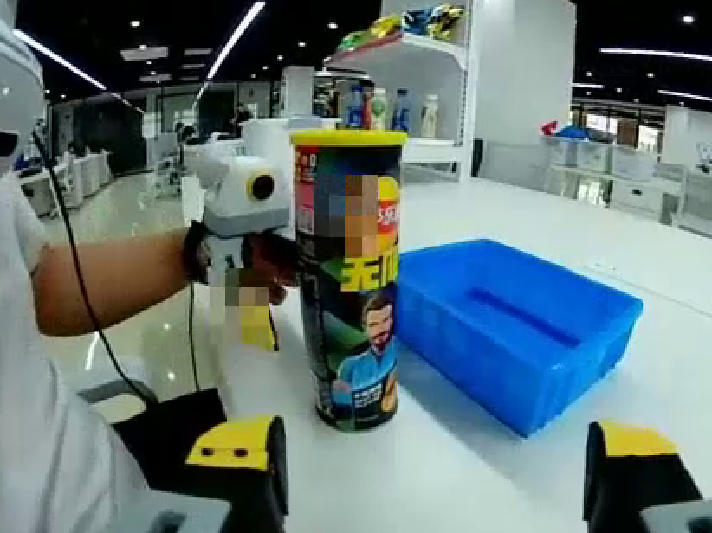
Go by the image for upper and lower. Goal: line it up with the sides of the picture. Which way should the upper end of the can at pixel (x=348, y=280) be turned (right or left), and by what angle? turn it 1 deg right
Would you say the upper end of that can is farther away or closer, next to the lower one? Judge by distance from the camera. closer
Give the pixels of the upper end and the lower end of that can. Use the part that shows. (x=350, y=130) and (x=357, y=429)
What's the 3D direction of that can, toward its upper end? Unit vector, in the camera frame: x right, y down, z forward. x=0.00, y=-0.92, z=-0.38
